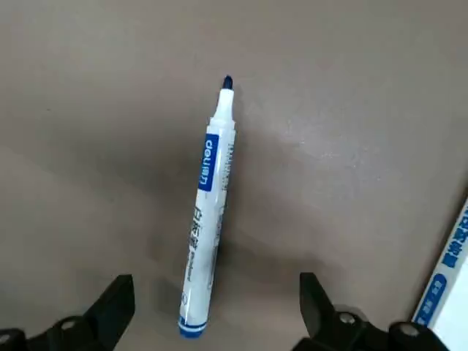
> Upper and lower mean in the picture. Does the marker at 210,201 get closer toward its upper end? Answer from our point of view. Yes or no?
Yes
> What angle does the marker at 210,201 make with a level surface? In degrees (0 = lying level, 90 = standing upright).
0 degrees
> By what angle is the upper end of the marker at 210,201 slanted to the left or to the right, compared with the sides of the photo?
To the right by 9 degrees
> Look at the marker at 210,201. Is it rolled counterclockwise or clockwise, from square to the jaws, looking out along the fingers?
Clockwise
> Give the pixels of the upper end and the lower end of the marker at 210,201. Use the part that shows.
229,76 and 189,338
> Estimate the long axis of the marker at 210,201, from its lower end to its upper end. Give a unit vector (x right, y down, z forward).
(0.15, -0.98, -0.09)
